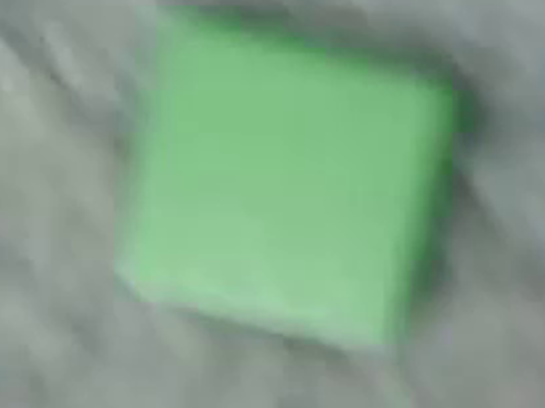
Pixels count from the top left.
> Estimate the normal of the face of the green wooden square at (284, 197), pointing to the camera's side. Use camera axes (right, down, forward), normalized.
(-0.34, 0.19, -0.92)
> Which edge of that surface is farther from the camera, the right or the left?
The left edge
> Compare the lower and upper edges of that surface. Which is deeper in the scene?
The lower edge
